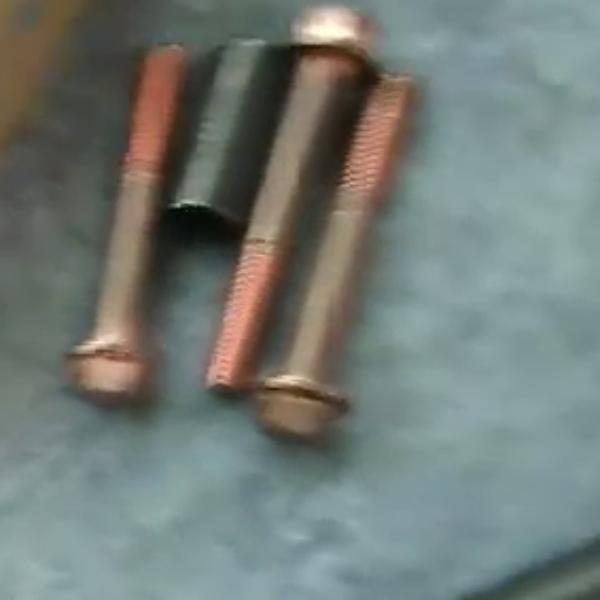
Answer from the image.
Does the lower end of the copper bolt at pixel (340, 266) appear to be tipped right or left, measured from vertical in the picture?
Left
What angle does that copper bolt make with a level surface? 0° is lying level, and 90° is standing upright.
7°
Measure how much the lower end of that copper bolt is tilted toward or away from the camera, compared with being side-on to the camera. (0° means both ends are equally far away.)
Toward by 24°
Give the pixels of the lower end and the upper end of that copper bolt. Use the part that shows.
(291, 438) and (394, 75)
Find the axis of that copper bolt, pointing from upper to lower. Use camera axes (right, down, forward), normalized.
x=-0.23, y=0.91, z=-0.35
